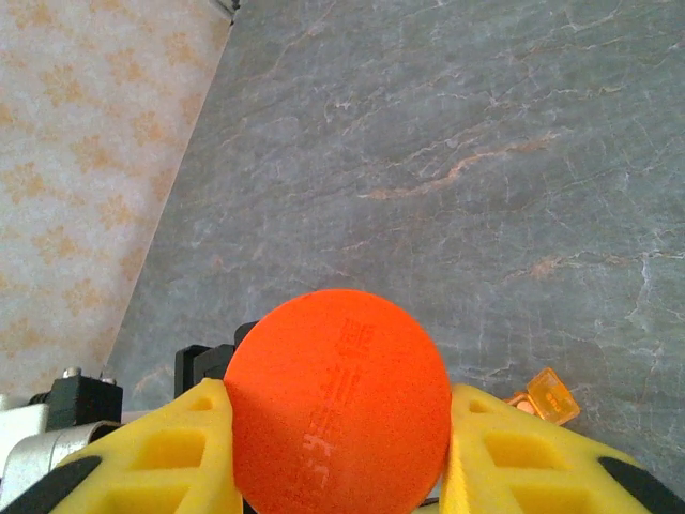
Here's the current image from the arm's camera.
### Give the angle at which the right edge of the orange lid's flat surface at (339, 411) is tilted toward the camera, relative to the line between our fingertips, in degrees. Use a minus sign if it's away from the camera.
0

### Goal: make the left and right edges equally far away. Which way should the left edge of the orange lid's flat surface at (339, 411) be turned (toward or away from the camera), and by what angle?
Turn it 1° toward the camera

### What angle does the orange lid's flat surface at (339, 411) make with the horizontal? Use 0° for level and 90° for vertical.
36°

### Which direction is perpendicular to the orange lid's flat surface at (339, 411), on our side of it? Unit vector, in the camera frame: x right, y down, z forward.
[-0.01, -0.40, -0.92]

